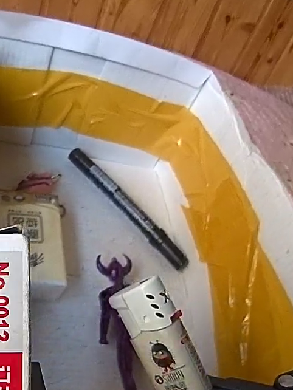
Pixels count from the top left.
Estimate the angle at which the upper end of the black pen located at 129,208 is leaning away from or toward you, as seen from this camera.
away from me by 13°

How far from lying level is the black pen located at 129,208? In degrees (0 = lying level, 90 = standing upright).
0°

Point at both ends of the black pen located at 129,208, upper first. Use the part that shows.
71,151 and 184,267

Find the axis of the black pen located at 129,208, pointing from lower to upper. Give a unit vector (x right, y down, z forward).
x=-0.70, y=-0.68, z=0.21

